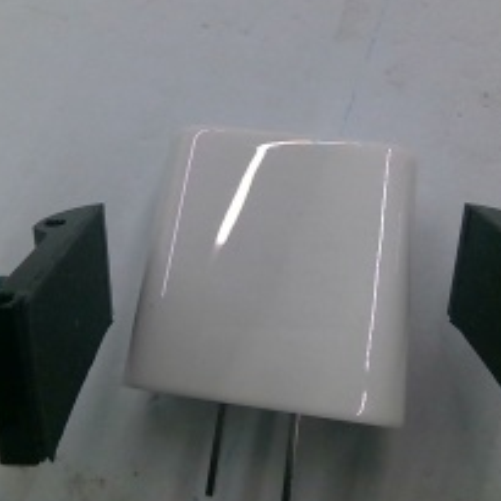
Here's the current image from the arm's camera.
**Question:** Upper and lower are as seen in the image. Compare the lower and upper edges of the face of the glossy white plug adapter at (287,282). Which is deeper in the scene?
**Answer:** the upper edge

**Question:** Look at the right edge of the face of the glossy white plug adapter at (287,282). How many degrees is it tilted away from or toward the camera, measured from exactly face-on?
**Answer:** toward the camera by 1 degree

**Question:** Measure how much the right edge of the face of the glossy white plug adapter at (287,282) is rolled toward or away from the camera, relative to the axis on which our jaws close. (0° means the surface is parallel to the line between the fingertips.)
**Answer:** toward the camera by 6 degrees

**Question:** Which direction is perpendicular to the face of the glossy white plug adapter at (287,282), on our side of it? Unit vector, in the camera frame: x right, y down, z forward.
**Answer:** [-0.08, -0.22, -0.97]

